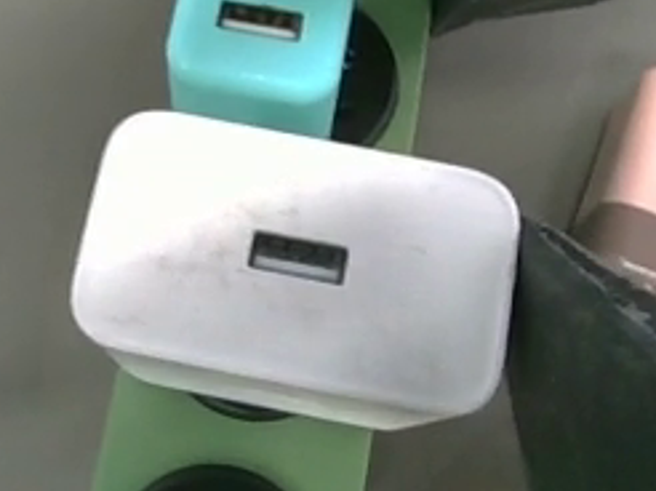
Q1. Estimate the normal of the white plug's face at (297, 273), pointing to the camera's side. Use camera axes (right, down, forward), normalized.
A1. [0.06, -0.22, -0.97]

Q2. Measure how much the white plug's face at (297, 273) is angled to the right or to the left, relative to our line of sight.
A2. to the right by 2 degrees

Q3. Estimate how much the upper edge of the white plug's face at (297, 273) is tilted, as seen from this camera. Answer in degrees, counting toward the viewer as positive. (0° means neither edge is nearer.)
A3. -11

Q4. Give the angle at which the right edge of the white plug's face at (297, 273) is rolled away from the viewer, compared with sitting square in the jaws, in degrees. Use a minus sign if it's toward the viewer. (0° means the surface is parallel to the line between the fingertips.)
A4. -1

